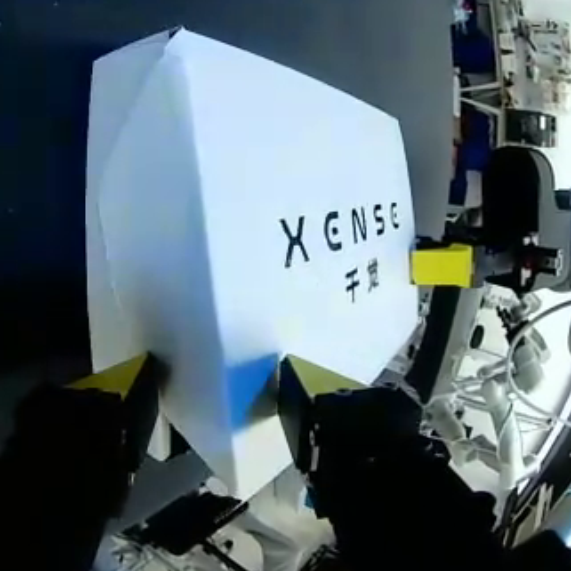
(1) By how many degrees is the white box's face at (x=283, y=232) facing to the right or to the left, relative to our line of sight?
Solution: 55 deg right
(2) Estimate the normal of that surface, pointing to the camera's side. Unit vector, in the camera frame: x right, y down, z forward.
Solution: [0.82, 0.06, -0.56]
